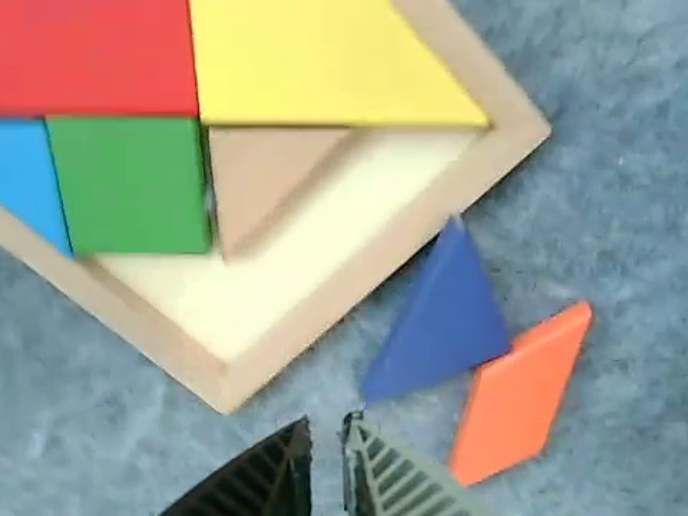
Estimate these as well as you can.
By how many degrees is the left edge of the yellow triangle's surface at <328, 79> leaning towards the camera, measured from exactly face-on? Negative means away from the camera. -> -1
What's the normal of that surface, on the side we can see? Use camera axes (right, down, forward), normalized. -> (0.00, 0.34, -0.94)
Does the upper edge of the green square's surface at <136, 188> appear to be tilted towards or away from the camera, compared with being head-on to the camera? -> Towards the camera.
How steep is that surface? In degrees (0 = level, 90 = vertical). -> 1 degree.
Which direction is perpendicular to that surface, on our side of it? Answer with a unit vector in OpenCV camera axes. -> (-0.02, 0.36, -0.93)
